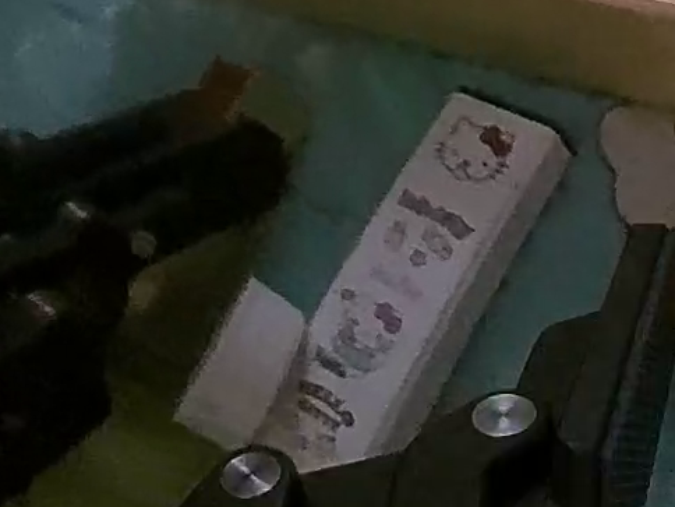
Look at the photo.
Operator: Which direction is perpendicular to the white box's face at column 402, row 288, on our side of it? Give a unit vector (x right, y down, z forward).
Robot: [-0.46, -0.37, -0.81]
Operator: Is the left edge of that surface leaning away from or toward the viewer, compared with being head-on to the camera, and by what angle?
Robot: 25° away.
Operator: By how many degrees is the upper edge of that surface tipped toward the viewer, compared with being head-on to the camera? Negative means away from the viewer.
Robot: -21
